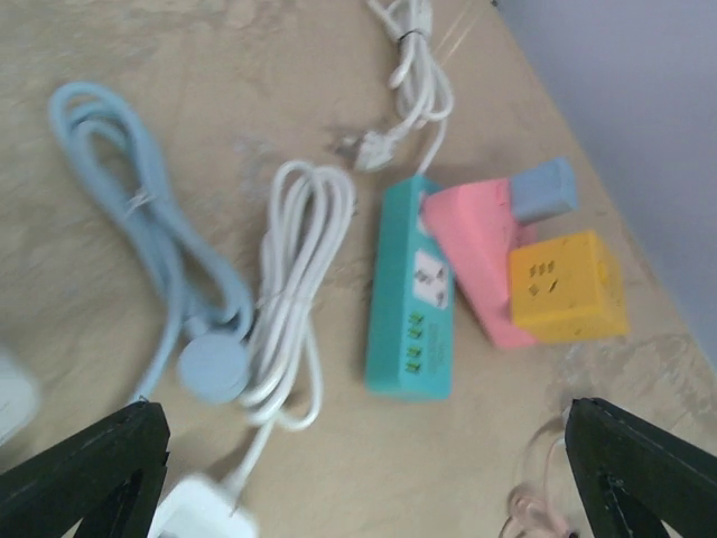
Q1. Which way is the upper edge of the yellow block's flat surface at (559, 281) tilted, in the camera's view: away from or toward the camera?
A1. Away

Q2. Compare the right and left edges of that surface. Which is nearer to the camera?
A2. Right

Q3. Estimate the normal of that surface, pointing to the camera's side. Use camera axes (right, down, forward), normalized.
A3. (-0.68, -0.35, -0.64)

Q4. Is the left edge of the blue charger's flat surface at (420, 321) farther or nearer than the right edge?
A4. Nearer

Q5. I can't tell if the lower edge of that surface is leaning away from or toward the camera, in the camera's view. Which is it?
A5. Toward

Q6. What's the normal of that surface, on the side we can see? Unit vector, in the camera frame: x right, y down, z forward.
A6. (0.63, -0.27, -0.73)

